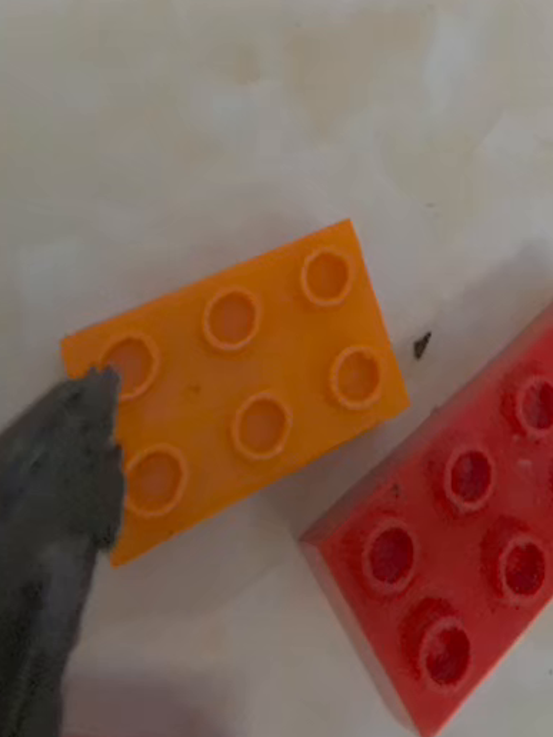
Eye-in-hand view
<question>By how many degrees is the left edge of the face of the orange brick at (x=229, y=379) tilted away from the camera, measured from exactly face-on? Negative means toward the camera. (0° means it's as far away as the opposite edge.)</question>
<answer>-5</answer>
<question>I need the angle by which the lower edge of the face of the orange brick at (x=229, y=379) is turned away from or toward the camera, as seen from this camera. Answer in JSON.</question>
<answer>{"direction": "toward", "degrees": 3}</answer>
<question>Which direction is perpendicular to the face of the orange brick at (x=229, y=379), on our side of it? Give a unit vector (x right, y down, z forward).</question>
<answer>(0.13, -0.05, -0.99)</answer>
